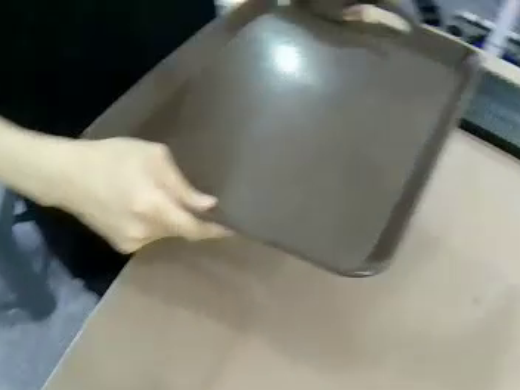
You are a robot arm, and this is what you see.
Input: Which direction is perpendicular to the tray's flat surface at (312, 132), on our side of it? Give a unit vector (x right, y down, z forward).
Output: x=0.01, y=-0.65, z=-0.76
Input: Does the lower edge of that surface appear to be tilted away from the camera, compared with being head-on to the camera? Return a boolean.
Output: False
